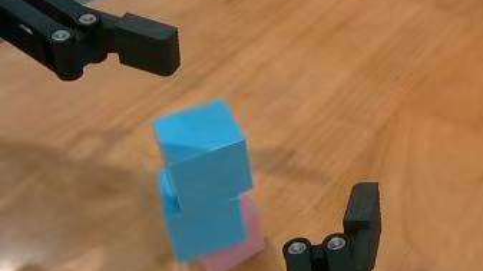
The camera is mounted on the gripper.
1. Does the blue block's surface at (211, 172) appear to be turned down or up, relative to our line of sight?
down
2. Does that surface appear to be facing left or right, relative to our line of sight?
right
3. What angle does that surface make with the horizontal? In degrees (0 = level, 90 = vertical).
89°
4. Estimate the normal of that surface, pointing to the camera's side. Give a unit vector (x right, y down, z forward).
[0.26, 0.60, -0.75]
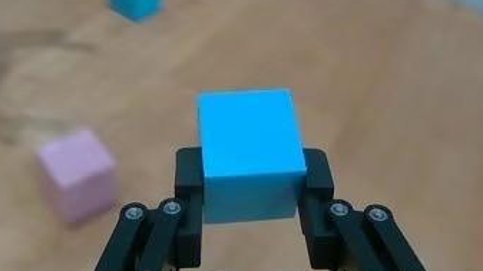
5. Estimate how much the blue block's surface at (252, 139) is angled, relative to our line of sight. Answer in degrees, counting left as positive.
-5
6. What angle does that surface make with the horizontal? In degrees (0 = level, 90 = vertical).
12°
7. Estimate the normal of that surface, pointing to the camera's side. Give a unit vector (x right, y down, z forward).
[0.05, -0.57, -0.82]
